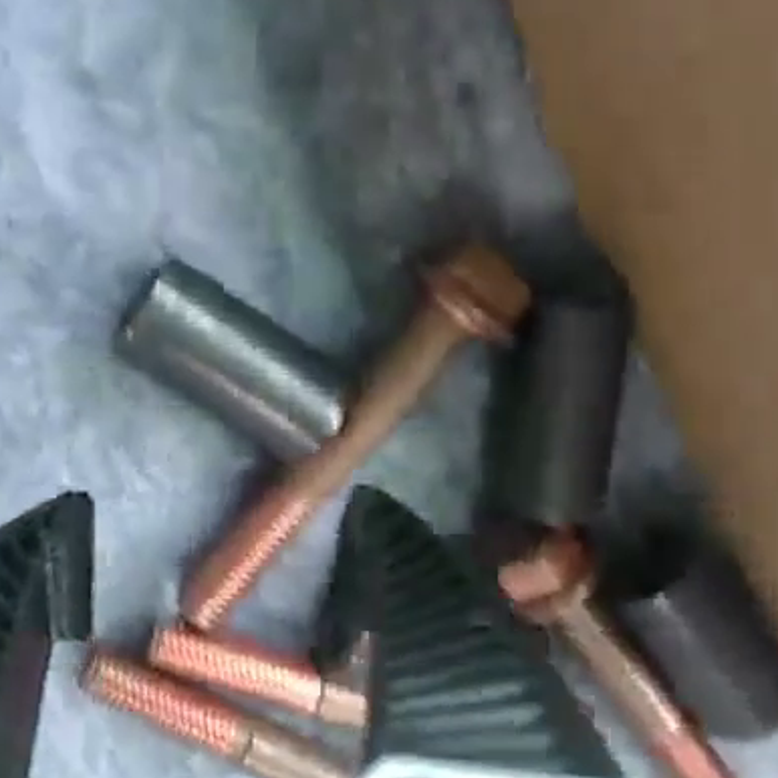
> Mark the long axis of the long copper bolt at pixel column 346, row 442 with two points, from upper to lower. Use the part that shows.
column 505, row 260 and column 189, row 622
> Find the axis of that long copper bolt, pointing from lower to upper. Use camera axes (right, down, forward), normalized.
[0.65, -0.76, -0.04]
